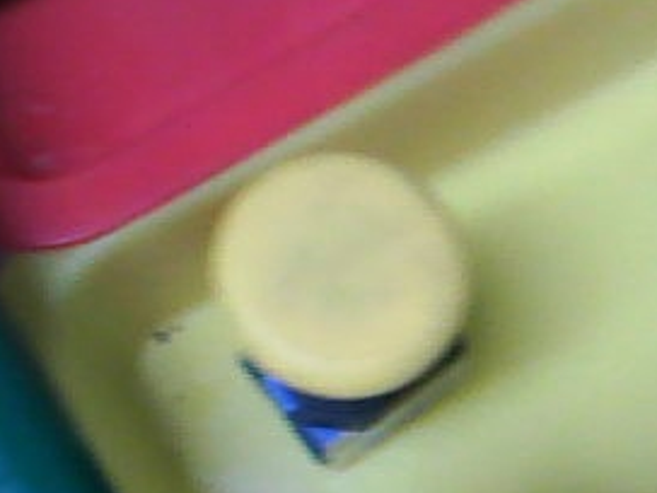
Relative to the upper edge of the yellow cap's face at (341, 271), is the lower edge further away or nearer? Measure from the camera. nearer
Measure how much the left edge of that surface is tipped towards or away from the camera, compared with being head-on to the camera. 1 degree away
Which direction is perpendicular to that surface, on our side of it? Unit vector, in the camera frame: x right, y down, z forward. [-0.03, -0.28, -0.96]
